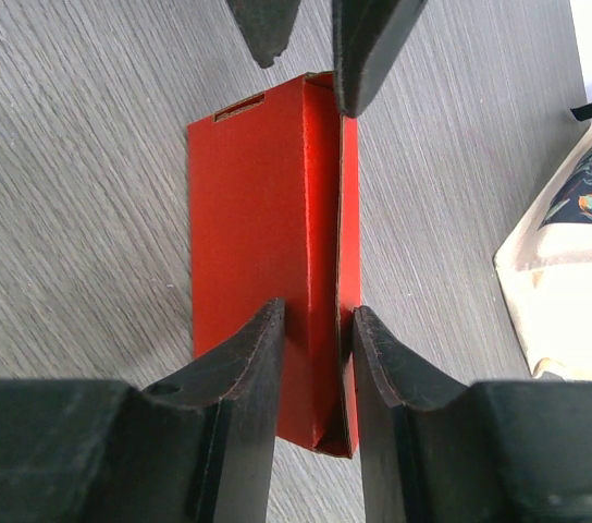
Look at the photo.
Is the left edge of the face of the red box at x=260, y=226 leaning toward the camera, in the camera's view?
no

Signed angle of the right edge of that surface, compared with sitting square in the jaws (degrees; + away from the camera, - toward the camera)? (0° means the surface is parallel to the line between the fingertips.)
-44

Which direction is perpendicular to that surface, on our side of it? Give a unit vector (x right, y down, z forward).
[-0.73, 0.05, -0.68]

